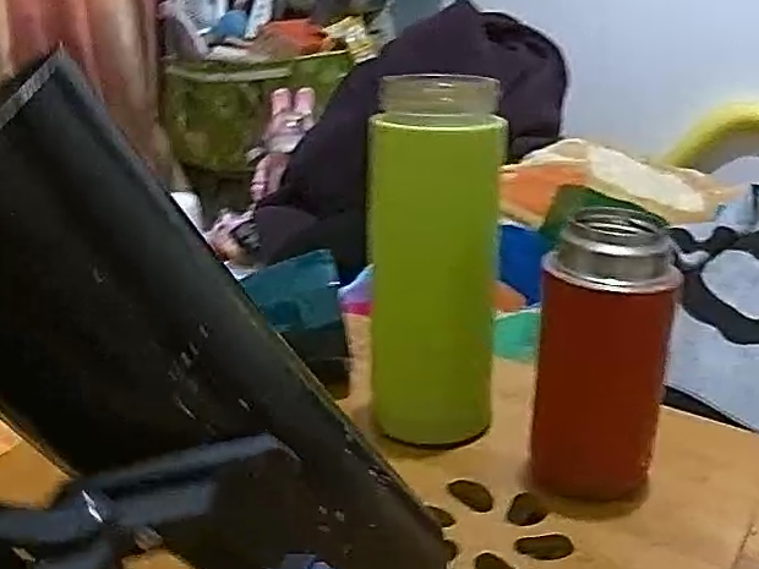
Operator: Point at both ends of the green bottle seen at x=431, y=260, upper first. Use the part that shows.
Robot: x=439, y=75 and x=428, y=446
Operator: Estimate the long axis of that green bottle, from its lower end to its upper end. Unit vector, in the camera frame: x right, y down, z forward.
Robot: (-0.01, -0.94, -0.33)
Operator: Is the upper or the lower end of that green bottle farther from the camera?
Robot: The lower end.
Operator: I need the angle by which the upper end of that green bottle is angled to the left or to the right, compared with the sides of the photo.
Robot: 2° to the right.
